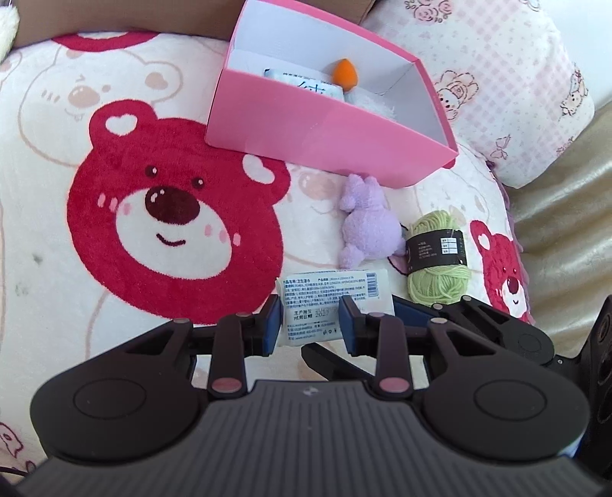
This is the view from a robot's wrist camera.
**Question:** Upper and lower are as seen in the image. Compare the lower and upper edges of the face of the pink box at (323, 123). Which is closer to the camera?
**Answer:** Upper.

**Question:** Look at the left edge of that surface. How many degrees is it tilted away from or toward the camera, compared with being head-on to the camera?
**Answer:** 5 deg toward.

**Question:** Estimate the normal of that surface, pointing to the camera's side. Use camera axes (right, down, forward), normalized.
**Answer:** x=0.02, y=0.96, z=-0.29

